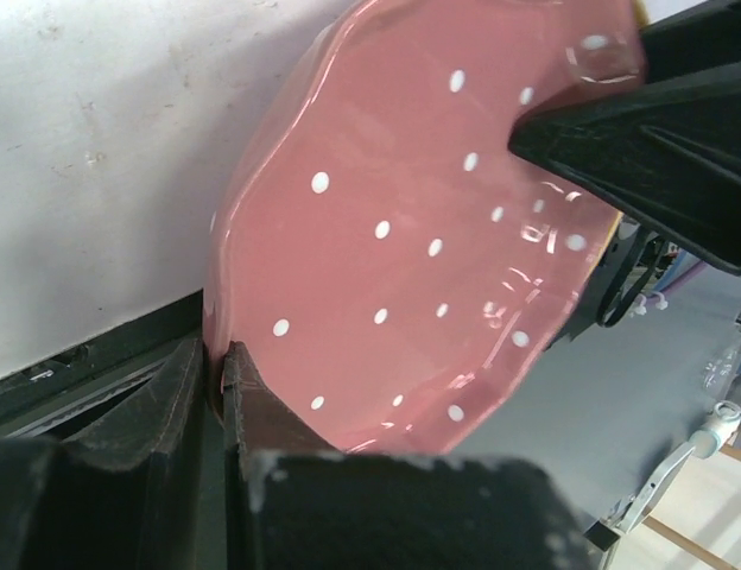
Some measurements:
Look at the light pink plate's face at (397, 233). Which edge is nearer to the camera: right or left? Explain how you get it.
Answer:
Normal (right, down, forward): x=0.66, y=0.38, z=-0.65
Result: the left edge
